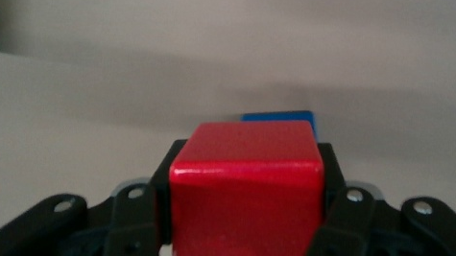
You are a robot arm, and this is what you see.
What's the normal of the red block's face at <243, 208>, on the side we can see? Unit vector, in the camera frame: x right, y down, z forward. (-0.08, 0.35, -0.93)
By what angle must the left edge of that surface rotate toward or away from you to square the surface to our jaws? Turn it away from me by 3 degrees
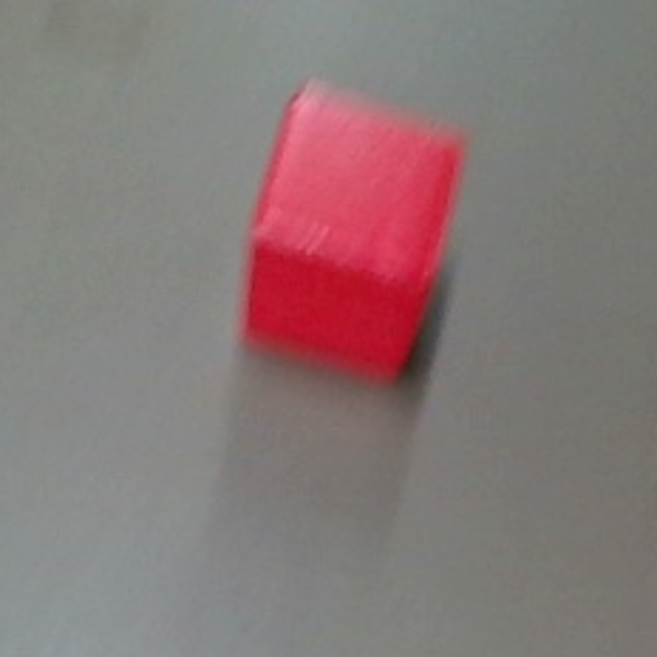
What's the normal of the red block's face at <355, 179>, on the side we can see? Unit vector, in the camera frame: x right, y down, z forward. (0.16, -0.57, -0.81)
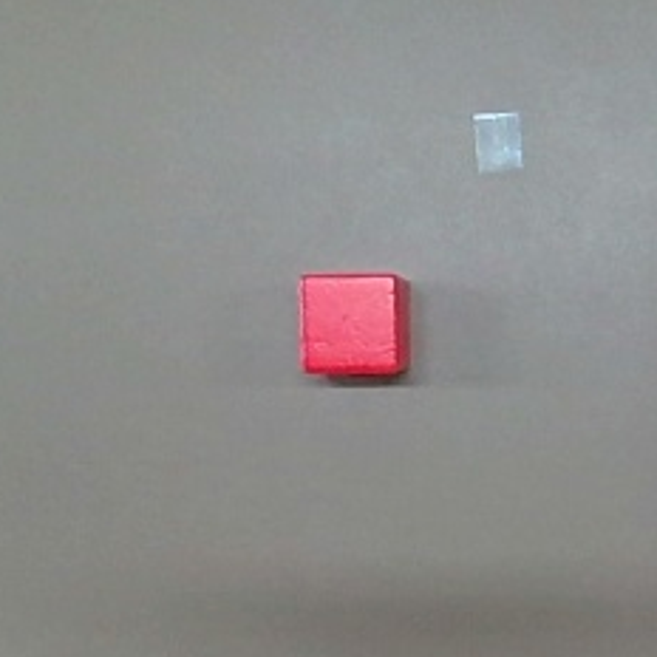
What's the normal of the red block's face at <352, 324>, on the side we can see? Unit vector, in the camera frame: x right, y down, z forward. (-0.21, 0.02, -0.98)
